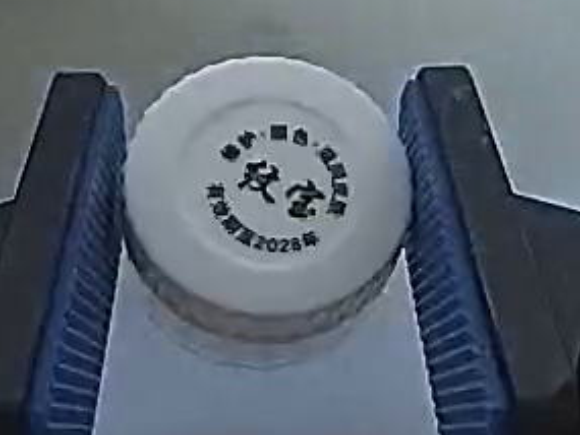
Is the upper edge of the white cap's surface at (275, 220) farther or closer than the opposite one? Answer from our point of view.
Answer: farther
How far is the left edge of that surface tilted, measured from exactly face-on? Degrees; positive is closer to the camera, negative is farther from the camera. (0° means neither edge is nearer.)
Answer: 5
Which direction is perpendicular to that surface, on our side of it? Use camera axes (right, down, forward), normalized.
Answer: x=0.09, y=-0.38, z=-0.92
